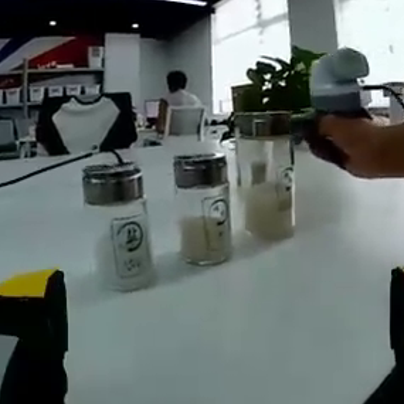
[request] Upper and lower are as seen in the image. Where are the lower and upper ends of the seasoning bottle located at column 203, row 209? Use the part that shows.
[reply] column 205, row 264 and column 202, row 154
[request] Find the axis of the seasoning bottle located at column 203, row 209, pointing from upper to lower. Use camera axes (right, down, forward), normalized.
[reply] x=0.03, y=0.97, z=0.22
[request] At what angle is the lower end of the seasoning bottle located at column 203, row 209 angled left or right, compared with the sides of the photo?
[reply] 2° right.
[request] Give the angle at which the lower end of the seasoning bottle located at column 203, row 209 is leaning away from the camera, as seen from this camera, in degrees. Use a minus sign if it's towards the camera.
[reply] 15
